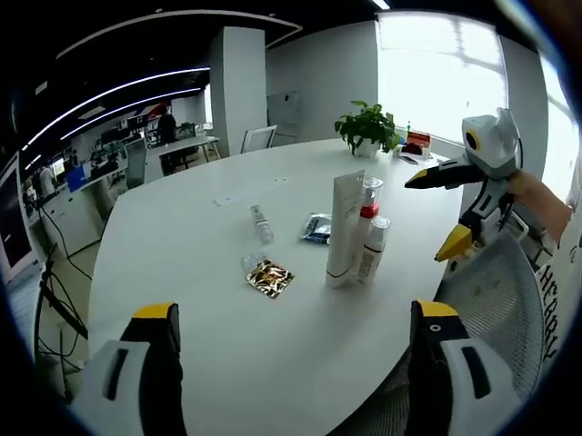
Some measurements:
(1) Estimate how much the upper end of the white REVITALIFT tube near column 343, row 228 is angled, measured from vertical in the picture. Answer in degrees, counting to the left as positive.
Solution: -7
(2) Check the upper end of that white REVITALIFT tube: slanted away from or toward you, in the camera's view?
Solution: toward
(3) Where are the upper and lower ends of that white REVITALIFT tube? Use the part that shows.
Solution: column 348, row 168 and column 335, row 287
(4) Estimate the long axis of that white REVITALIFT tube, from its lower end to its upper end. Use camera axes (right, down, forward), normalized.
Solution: (-0.05, -0.86, -0.50)
